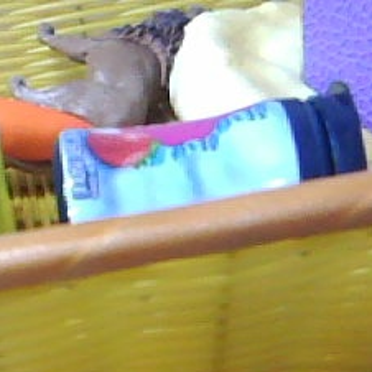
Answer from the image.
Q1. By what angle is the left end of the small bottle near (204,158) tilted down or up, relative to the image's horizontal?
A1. down by 11 degrees

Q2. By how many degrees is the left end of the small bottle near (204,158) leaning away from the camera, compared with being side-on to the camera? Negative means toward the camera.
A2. -6

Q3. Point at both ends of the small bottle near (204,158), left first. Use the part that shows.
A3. (55,187) and (363,127)

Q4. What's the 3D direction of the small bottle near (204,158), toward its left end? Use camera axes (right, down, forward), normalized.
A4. [-0.98, 0.17, -0.07]

